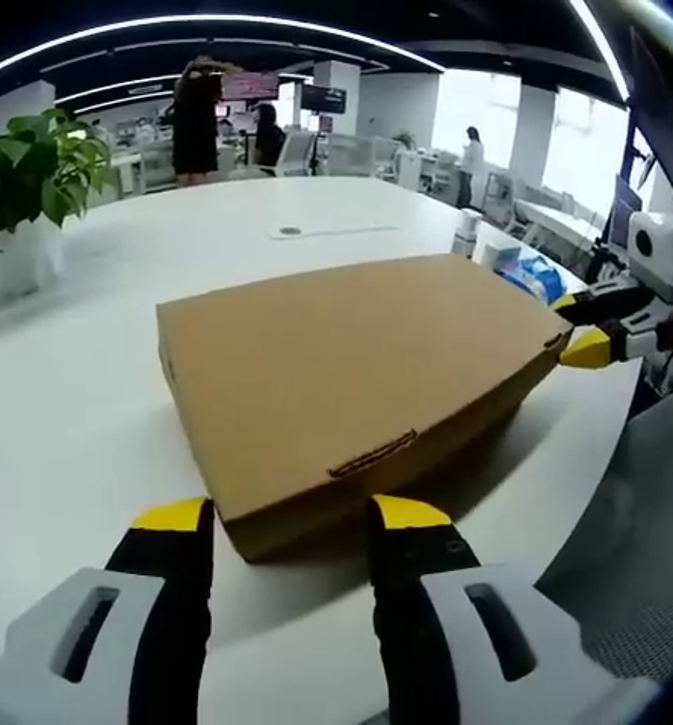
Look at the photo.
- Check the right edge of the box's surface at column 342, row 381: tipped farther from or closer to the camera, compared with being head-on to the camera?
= Farther from the camera
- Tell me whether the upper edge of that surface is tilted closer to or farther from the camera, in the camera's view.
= Farther from the camera
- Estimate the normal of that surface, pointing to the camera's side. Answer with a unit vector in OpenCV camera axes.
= [0.11, -0.75, -0.65]
